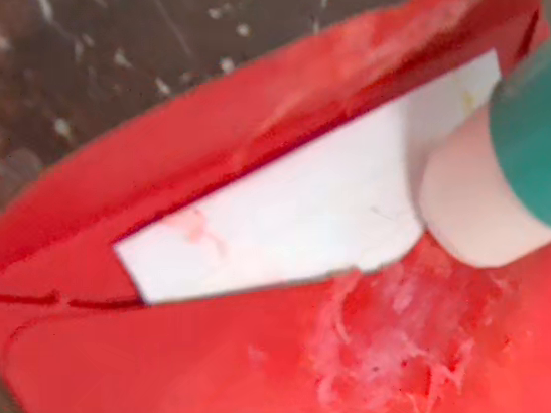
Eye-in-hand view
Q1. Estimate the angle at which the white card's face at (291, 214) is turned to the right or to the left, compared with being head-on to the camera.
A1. To the right by 28°

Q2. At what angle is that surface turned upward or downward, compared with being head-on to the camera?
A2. Upward by 9°

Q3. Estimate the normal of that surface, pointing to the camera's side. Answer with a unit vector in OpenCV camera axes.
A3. [0.44, -0.14, -0.89]

